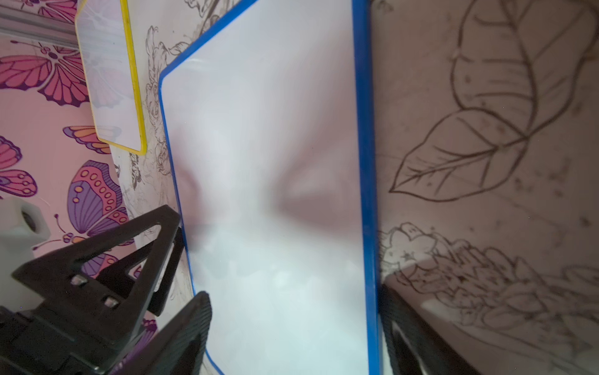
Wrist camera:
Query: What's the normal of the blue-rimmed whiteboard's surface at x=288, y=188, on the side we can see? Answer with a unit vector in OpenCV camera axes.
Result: [-0.61, 0.20, -0.77]
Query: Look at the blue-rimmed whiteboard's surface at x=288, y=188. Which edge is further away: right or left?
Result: left
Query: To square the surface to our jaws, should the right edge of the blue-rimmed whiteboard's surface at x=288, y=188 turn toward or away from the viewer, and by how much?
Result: turn it 38 degrees away from the viewer
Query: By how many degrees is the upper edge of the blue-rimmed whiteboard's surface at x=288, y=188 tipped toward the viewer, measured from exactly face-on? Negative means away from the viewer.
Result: 15
